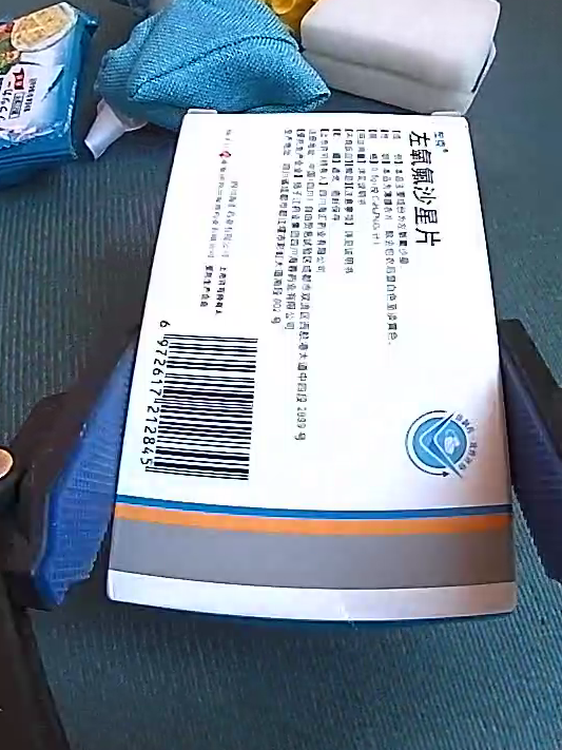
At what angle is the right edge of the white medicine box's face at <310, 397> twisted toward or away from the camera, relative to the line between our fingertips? 1 deg toward the camera
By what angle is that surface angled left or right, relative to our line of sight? 1 deg left
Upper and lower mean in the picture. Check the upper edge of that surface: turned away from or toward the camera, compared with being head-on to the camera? away from the camera
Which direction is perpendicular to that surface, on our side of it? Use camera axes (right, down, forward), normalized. x=-0.06, y=-0.34, z=-0.94
